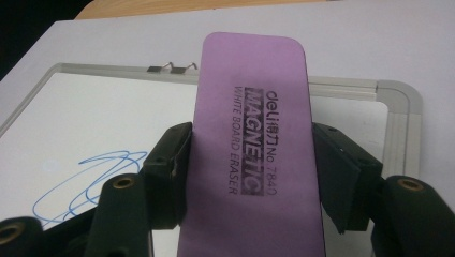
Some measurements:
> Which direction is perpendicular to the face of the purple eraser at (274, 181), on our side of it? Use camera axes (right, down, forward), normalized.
(-0.08, -0.37, -0.93)
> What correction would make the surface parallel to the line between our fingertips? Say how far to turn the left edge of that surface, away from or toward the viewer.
Turn it toward the viewer by 5°
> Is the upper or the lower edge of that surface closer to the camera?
The lower edge
